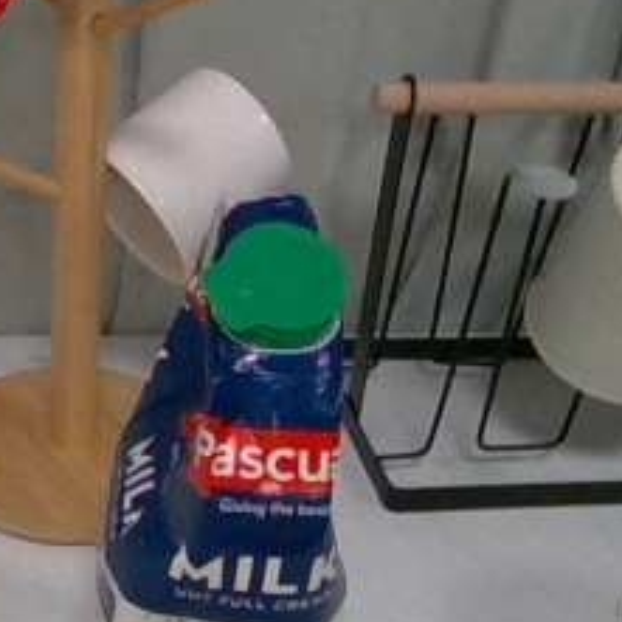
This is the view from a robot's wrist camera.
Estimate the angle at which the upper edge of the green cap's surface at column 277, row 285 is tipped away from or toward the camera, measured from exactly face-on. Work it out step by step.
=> Normal (right, down, forward): x=0.17, y=-0.49, z=-0.85
Result: 31 degrees away from the camera
